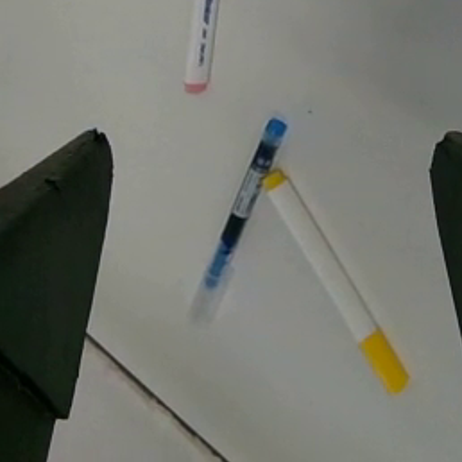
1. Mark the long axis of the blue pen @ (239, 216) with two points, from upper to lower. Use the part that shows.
(278, 119) and (198, 320)
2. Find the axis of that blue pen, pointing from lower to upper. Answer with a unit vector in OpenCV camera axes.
(0.28, -0.70, -0.66)
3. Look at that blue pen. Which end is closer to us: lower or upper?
the upper end
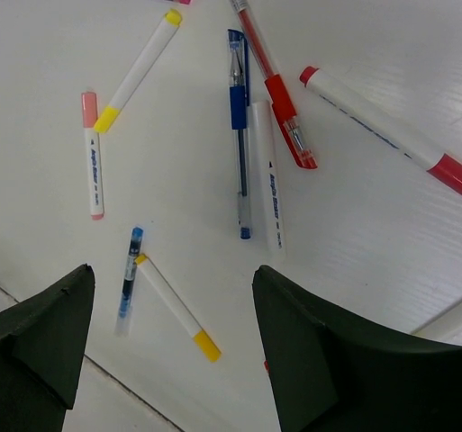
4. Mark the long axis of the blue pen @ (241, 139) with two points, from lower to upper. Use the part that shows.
(244, 239) and (237, 28)
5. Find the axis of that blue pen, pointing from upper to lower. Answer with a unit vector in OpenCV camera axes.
(0.04, 0.94, 0.34)
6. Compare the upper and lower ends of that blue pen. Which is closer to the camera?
the upper end
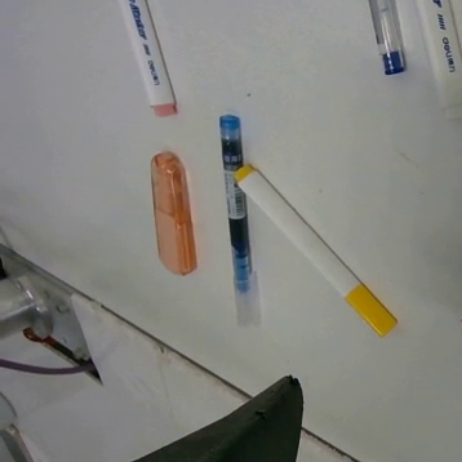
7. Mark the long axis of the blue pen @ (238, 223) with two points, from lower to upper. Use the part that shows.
(249, 324) and (226, 115)
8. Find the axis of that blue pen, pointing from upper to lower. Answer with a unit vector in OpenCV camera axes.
(0.08, 0.86, 0.50)
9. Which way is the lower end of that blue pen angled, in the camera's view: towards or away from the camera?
away from the camera
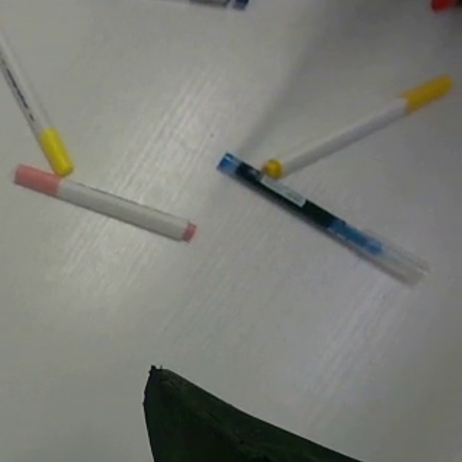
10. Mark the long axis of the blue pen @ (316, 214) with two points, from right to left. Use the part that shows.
(422, 277) and (222, 159)
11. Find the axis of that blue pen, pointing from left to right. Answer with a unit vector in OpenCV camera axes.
(0.83, 0.54, 0.14)
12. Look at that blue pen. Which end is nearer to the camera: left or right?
the left end
